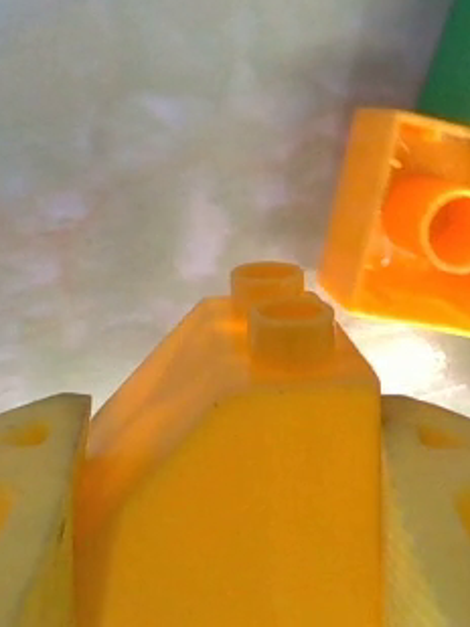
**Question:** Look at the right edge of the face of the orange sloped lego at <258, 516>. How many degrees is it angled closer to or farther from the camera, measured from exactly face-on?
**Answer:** 6 degrees farther from the camera

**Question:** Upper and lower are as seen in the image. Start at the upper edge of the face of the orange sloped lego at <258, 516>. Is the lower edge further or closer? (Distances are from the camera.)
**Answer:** further

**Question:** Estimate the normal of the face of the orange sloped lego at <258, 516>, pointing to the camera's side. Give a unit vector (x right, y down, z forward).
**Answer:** x=0.07, y=0.23, z=-0.97

